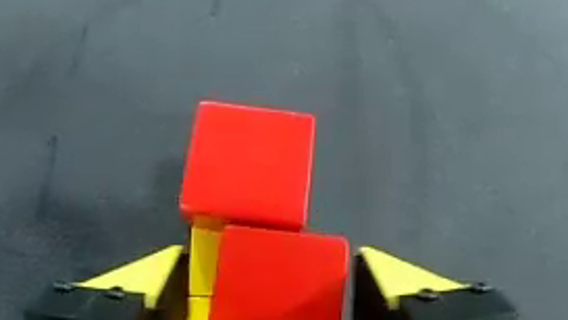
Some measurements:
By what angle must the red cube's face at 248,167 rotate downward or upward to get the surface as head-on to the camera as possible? turn it 16 deg downward
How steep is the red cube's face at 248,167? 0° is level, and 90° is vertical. 1 deg
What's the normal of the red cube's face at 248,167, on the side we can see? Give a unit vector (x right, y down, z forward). [0.08, -0.30, -0.95]
